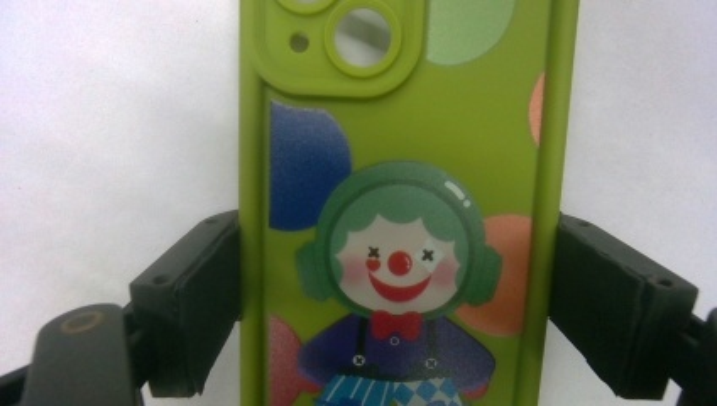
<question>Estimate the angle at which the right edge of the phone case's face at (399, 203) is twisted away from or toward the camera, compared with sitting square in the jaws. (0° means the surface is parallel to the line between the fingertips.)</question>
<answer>toward by 1°</answer>
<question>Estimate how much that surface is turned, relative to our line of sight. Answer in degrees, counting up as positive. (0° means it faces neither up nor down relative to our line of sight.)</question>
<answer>-7</answer>
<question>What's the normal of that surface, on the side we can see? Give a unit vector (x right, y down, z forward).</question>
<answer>(-0.01, 0.11, -0.99)</answer>
